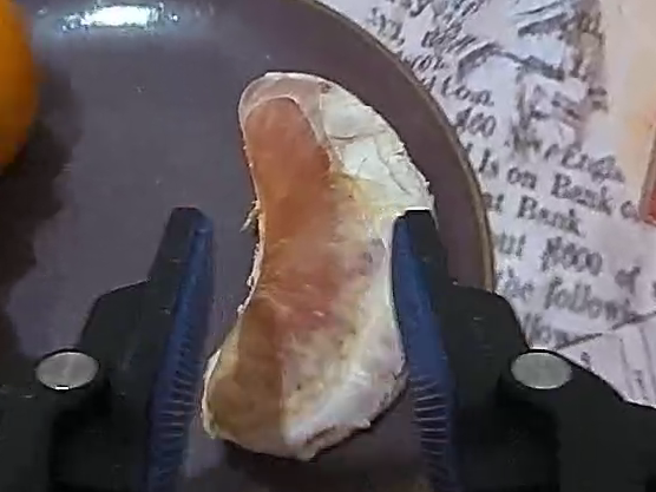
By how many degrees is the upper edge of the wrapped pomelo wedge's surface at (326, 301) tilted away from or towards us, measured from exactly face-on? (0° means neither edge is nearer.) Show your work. Normal (right, down, forward): [-0.41, -0.41, -0.81]
Result: Away from us by 23°
